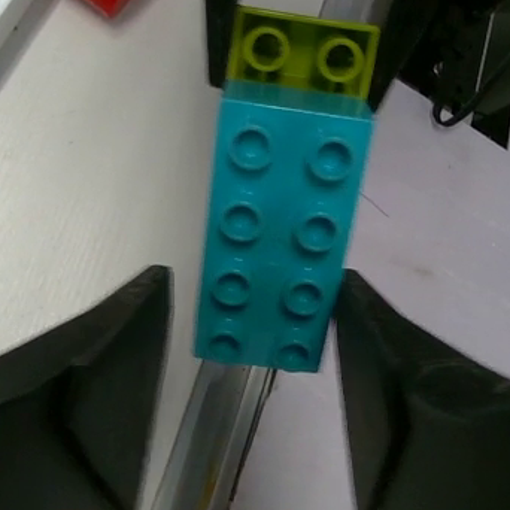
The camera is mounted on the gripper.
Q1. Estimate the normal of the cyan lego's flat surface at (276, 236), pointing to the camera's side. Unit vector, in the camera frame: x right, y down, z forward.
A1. x=-0.06, y=0.41, z=-0.91

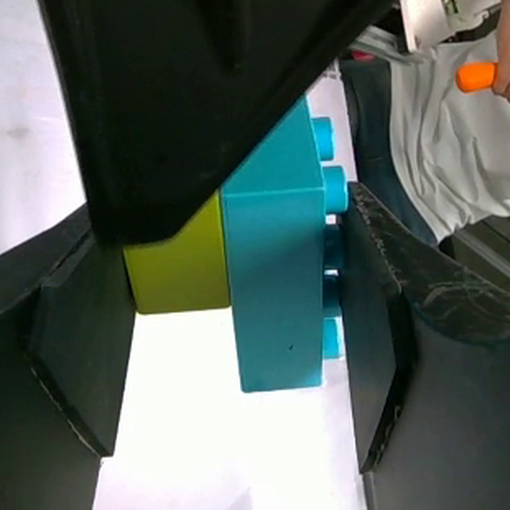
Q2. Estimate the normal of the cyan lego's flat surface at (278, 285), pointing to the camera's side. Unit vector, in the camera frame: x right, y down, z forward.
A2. x=0.07, y=0.72, z=-0.69

